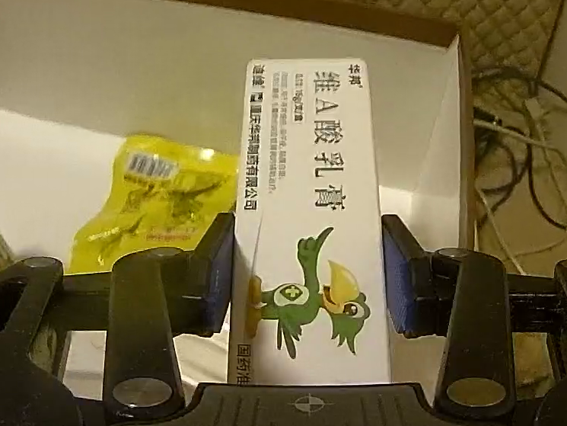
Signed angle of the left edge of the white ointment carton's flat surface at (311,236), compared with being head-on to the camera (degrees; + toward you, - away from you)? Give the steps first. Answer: Normal (right, down, forward): x=-0.04, y=-0.48, z=-0.88
Result: 0
